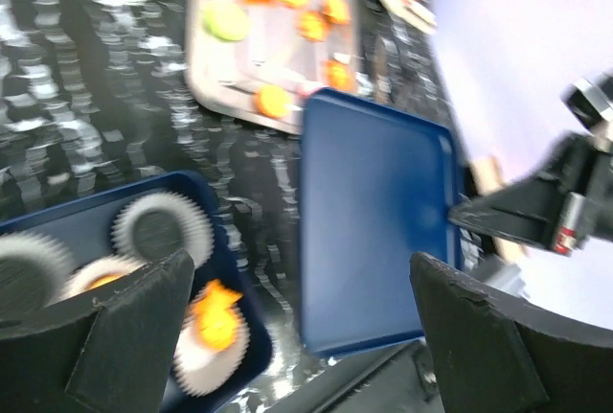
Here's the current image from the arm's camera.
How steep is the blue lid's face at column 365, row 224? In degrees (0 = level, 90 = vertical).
8°
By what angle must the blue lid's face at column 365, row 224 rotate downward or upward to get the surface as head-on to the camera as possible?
turn it downward by 4°
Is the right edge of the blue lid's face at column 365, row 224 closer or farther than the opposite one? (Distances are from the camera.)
farther
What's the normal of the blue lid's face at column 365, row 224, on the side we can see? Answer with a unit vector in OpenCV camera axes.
[0.59, -0.08, -0.80]
